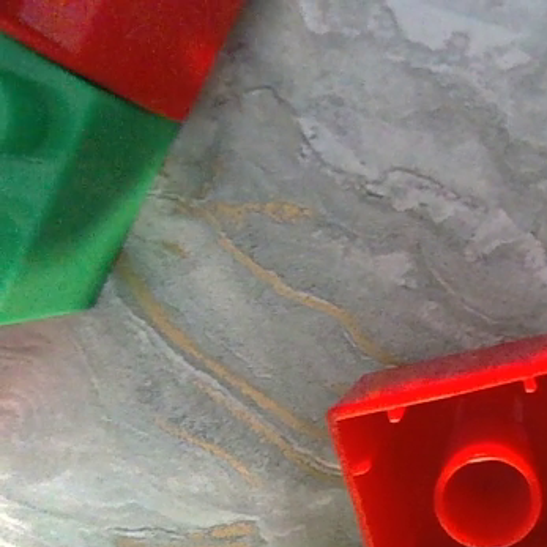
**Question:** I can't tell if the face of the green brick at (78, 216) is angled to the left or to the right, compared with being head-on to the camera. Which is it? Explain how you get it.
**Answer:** Normal (right, down, forward): (0.82, 0.51, -0.27)
Result: to the right

